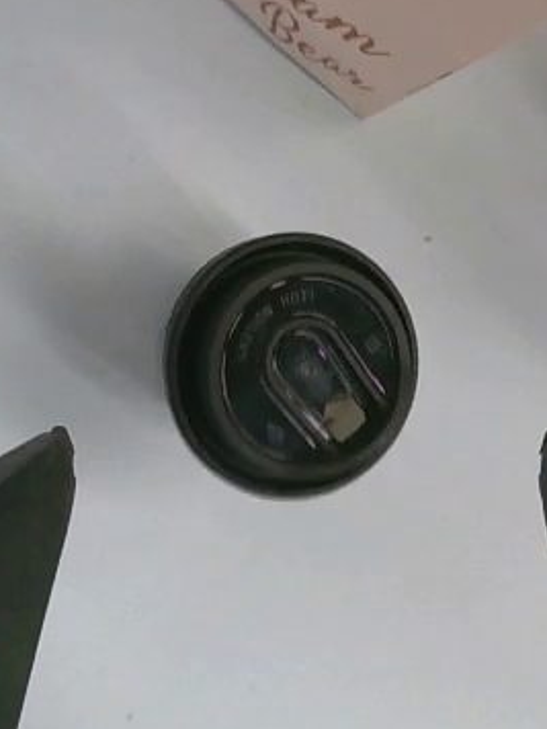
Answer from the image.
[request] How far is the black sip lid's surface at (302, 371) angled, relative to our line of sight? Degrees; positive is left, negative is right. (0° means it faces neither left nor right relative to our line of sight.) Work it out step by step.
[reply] Normal (right, down, forward): [0.29, 0.07, -0.95]
Result: -19
